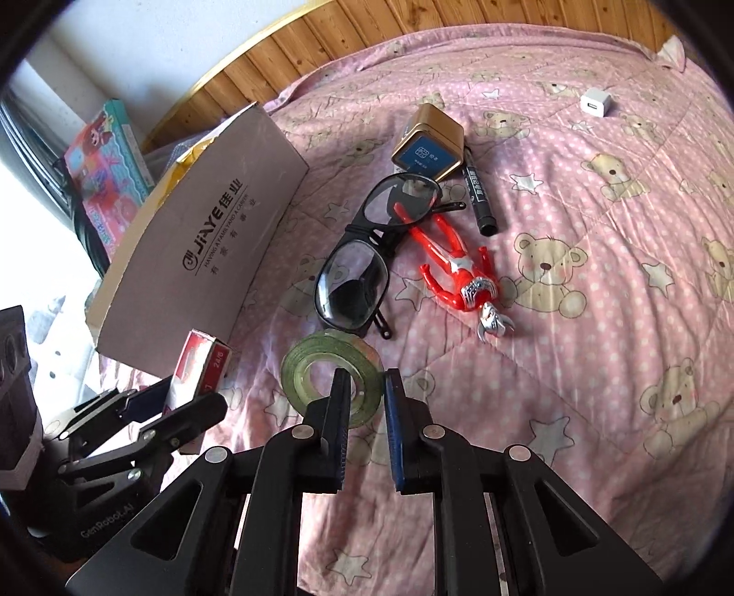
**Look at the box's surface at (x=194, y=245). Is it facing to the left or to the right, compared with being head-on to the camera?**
Right.

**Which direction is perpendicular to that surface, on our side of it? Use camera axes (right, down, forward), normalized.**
[0.87, 0.03, -0.49]

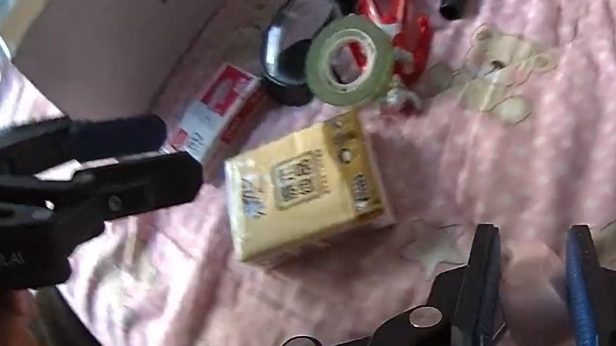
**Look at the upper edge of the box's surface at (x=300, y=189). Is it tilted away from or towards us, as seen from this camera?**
Away.

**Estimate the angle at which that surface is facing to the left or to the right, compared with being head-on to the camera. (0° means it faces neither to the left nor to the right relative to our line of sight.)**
Left by 27 degrees.

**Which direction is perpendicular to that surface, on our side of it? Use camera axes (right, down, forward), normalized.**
[-0.41, -0.39, -0.83]

